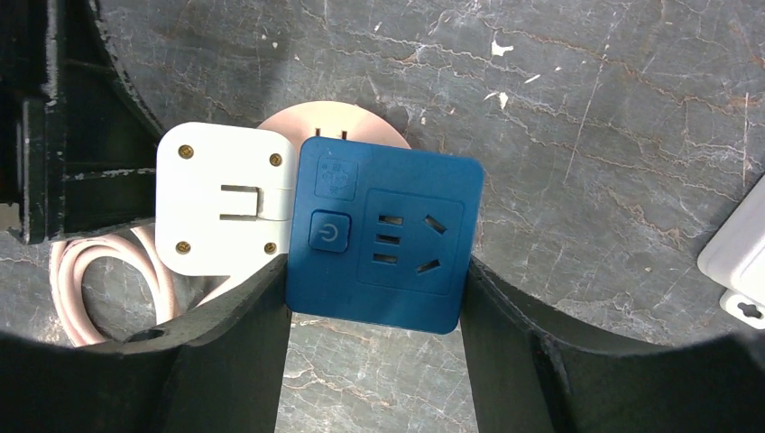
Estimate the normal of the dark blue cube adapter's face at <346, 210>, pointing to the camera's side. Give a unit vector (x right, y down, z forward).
(-0.03, 0.14, -0.99)
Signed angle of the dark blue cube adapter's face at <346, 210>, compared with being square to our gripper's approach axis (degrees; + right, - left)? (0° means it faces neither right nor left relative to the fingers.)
-3
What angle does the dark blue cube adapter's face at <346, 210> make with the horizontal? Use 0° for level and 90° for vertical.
5°
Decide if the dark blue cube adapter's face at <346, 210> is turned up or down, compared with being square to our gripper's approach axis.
up
